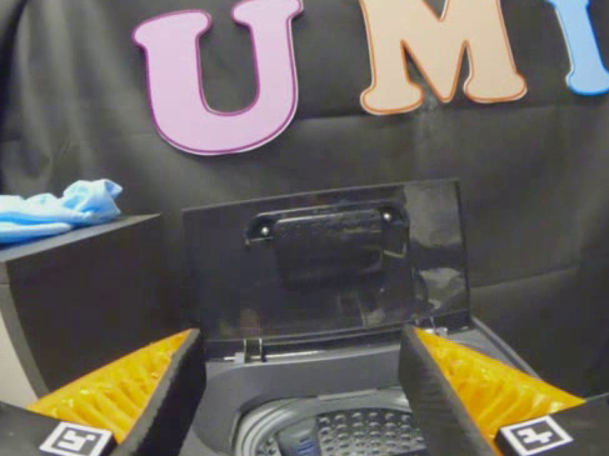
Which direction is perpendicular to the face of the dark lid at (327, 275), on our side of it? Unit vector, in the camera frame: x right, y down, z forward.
x=0.00, y=0.15, z=-0.99
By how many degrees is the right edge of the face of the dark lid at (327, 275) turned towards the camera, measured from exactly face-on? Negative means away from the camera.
-3
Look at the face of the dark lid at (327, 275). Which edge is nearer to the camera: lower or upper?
the upper edge
